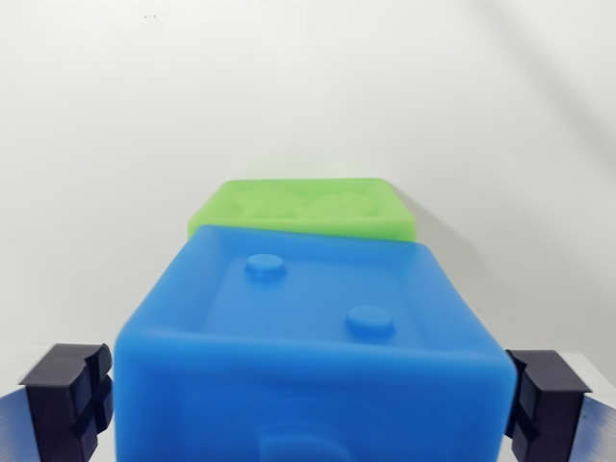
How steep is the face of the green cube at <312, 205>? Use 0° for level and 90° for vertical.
90 degrees

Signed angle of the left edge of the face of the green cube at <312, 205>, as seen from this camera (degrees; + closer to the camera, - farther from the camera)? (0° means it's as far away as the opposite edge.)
0

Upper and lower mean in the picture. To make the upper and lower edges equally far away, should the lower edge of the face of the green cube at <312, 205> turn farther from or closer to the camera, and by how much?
turn it farther from the camera by 77 degrees

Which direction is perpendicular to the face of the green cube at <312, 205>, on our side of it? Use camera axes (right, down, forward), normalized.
x=0.00, y=-0.96, z=-0.28

